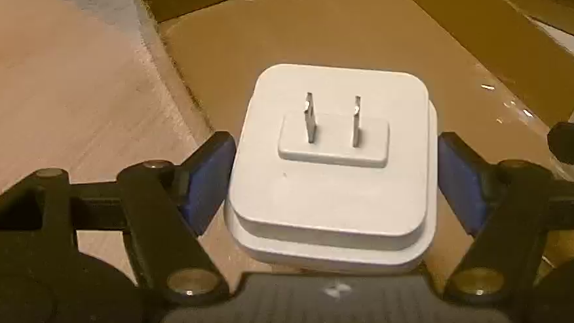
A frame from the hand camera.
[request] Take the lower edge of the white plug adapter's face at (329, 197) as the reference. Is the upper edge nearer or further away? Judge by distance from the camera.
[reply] Further away
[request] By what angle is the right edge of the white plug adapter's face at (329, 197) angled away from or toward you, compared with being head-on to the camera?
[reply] Toward by 3°
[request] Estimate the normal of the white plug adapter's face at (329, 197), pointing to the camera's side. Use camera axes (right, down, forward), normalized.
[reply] (-0.11, -0.49, -0.86)
